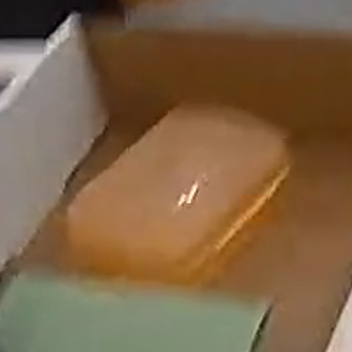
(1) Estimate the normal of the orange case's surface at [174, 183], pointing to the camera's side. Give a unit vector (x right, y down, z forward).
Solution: (-0.13, -0.75, -0.65)
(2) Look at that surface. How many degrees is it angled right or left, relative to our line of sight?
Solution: 11 degrees left
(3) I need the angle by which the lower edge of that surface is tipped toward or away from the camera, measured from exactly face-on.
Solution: 49 degrees toward
